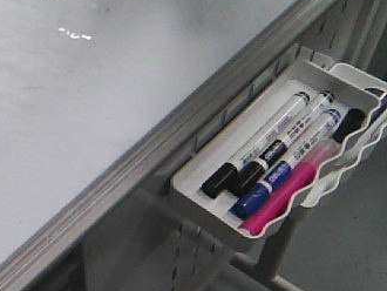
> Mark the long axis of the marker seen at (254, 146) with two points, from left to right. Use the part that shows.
(206, 194) and (307, 94)
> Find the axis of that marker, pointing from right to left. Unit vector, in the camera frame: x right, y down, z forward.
[-0.58, 0.57, -0.59]
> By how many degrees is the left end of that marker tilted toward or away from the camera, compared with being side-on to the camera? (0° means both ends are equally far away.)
Toward by 40°.
